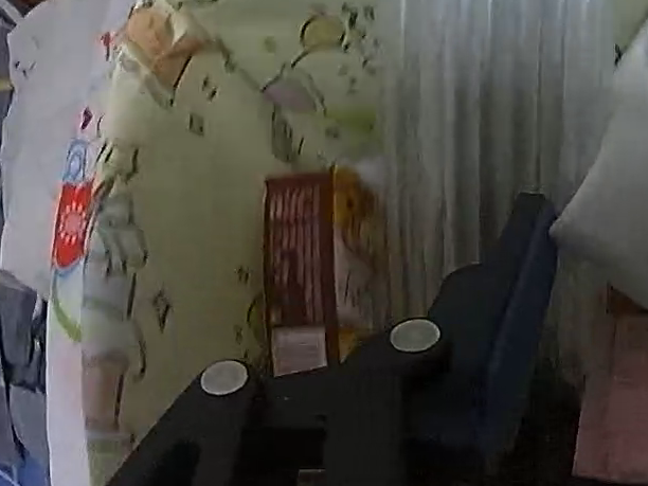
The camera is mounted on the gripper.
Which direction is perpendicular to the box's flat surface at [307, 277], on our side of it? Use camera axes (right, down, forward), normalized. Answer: [-0.51, -0.26, -0.82]
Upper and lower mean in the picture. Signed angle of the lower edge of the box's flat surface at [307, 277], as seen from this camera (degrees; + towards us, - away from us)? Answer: 15
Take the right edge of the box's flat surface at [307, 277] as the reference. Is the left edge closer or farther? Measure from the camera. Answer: farther
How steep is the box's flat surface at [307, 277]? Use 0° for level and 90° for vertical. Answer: 4 degrees
